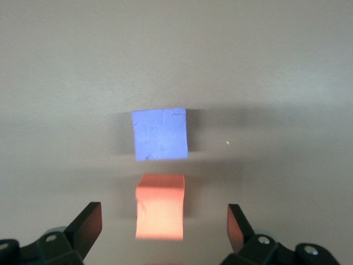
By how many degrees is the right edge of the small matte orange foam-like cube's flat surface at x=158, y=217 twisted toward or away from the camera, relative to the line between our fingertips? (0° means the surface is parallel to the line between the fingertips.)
Toward by 2°.
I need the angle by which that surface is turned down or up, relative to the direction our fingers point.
0°.
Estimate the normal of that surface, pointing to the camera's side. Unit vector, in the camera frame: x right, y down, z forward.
x=-0.04, y=0.07, z=-1.00
